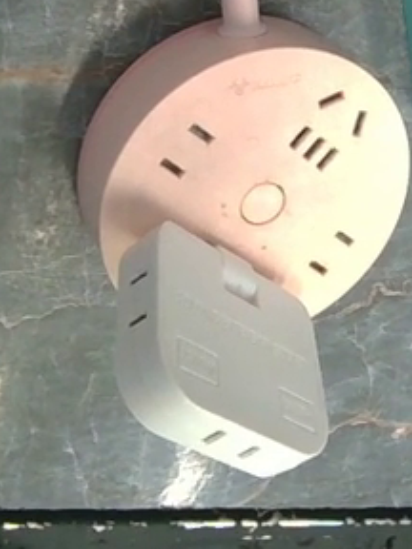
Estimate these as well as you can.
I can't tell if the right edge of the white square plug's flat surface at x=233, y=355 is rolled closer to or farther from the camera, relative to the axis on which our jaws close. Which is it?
Farther
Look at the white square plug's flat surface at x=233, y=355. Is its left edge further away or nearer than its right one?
Nearer
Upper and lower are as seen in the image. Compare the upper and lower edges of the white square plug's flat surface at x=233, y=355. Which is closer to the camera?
Lower
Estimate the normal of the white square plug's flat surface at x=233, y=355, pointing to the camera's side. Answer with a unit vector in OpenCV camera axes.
x=0.70, y=-0.44, z=-0.57
